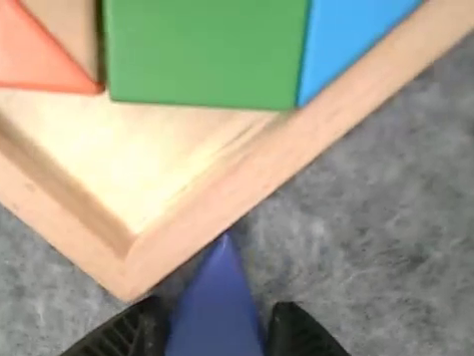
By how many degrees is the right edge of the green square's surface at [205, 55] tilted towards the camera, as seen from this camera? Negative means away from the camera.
-2
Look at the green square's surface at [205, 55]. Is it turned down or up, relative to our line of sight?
Down.
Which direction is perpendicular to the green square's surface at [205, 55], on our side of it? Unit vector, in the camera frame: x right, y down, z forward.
x=0.09, y=0.41, z=-0.91
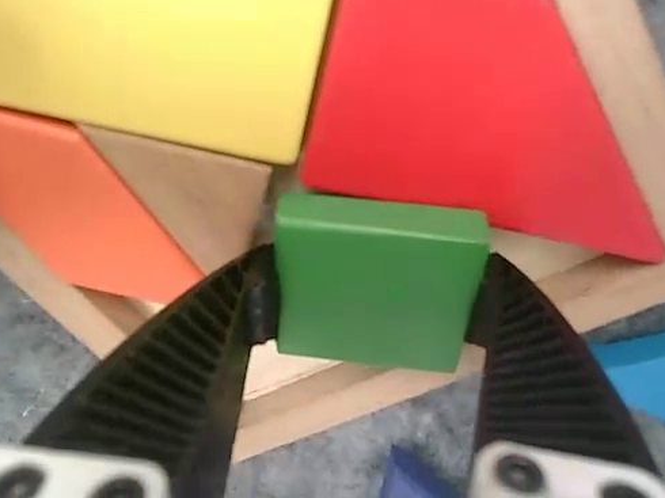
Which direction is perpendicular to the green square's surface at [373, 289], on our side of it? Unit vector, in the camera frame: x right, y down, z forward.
x=-0.15, y=0.65, z=-0.74
